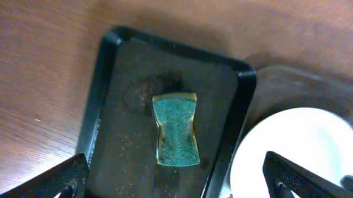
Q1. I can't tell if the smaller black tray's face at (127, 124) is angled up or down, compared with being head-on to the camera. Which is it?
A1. down

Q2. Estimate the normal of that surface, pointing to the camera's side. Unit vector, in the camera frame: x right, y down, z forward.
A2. [0.01, 0.11, -0.99]

